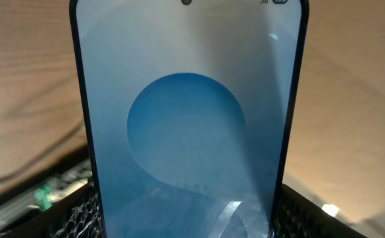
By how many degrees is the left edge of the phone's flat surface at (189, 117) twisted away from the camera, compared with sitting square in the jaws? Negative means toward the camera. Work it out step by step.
Normal (right, down, forward): [-0.01, 0.28, -0.96]
Line between the fingertips: [1.00, 0.01, 0.02]
Result: 2
